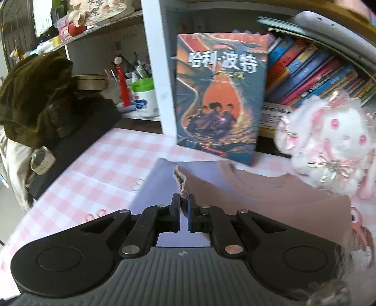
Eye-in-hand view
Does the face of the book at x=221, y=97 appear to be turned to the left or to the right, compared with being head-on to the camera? left
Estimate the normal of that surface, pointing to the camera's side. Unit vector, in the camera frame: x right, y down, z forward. (-0.51, 0.39, -0.77)
